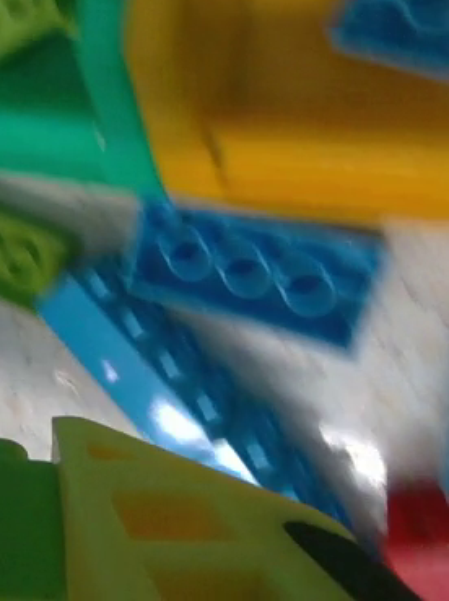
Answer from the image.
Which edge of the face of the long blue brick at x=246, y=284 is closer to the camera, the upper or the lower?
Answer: The upper edge.
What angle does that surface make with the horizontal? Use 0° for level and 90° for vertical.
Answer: 1 degree.
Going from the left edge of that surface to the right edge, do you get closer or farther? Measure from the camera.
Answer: Closer.
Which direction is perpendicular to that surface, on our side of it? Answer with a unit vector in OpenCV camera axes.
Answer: [-0.19, 0.33, -0.92]
